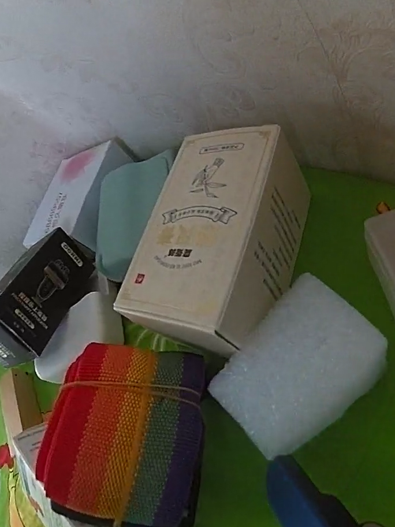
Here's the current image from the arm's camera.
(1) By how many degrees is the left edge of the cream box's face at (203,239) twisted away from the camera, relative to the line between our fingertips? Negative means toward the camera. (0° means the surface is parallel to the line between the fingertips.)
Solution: 38
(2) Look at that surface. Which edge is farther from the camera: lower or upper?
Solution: Upper
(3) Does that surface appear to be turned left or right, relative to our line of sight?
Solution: Left
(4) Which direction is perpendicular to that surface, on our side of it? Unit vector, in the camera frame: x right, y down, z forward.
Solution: x=-0.47, y=-0.46, z=-0.75
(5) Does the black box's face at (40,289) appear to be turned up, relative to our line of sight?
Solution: Yes
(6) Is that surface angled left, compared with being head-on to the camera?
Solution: No
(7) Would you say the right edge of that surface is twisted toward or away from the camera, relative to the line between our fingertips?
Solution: Away
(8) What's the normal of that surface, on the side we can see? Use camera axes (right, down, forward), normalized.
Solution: x=0.83, y=-0.33, z=-0.45
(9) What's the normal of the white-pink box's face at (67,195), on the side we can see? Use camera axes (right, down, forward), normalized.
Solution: x=-0.48, y=-0.47, z=-0.74
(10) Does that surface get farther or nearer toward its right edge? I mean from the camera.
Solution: Nearer
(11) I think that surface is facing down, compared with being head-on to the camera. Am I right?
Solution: No
